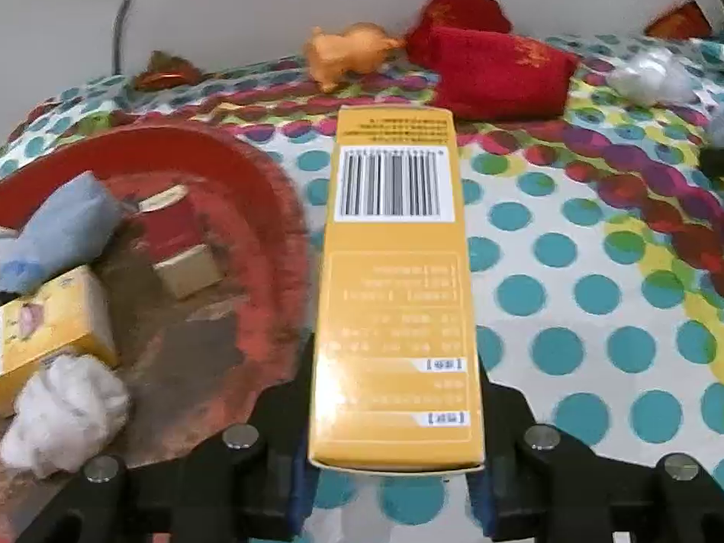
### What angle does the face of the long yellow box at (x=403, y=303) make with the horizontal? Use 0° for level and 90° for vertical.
17°.

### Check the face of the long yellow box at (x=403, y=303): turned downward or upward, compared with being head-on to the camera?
Up.

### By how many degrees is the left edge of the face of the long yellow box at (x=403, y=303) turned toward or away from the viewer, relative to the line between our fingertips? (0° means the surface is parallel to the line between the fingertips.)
Away by 2°.

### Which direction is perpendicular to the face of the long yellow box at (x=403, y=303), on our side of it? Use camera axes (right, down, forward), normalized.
[-0.07, -0.41, -0.91]

